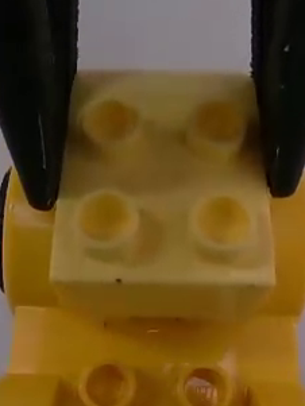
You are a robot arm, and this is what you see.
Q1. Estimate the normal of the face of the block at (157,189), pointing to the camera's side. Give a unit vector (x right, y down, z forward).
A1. [-0.02, -0.43, -0.90]

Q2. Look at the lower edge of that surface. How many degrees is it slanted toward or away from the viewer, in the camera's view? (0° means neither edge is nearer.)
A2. 27 degrees toward.

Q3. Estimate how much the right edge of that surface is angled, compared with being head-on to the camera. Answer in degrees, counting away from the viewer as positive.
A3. -1

